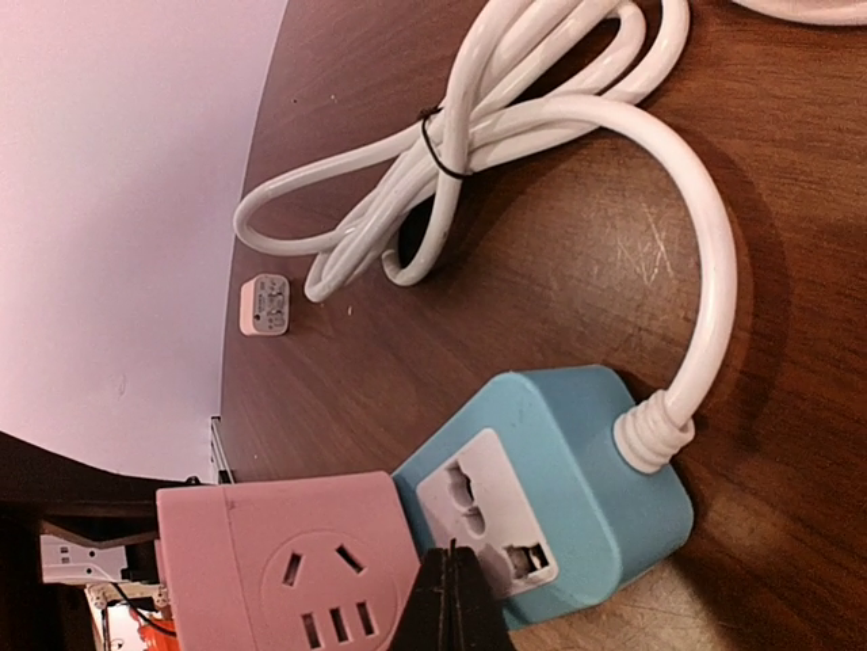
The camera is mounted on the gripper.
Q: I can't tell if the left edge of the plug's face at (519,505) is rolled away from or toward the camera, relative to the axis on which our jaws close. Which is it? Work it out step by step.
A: Normal (right, down, forward): x=-0.78, y=-0.06, z=-0.62
Line between the fingertips: x=1.00, y=-0.02, z=-0.03
Result: away from the camera
